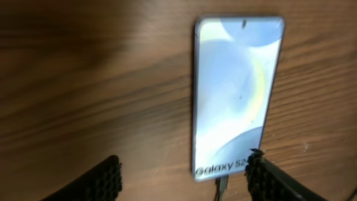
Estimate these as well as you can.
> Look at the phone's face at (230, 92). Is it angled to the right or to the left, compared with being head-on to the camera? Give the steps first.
Normal (right, down, forward): x=0.24, y=0.40, z=-0.89
Result: to the right
